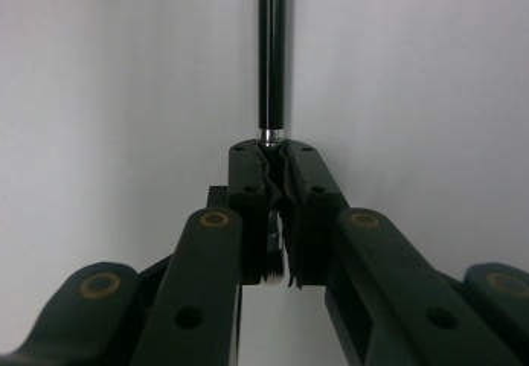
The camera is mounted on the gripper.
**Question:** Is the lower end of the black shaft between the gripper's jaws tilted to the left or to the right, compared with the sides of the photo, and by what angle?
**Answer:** 0°.

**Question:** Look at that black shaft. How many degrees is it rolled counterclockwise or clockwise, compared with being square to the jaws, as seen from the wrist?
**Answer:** 1° CCW.

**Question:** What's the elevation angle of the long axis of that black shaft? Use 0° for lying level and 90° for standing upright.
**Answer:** 2°.

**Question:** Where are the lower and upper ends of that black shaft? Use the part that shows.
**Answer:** (x=271, y=128) and (x=271, y=0)

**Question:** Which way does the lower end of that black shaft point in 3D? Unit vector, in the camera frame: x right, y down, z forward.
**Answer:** x=0.00, y=0.97, z=0.25

